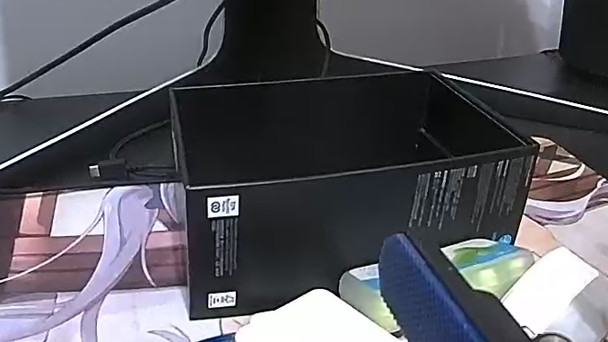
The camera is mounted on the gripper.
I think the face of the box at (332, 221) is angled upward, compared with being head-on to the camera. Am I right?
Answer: no
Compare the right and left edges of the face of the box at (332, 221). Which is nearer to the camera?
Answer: left
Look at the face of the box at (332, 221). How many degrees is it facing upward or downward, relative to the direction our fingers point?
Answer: down by 2°
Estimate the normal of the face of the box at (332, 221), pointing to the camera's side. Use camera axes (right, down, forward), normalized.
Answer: (0.27, 0.46, -0.84)
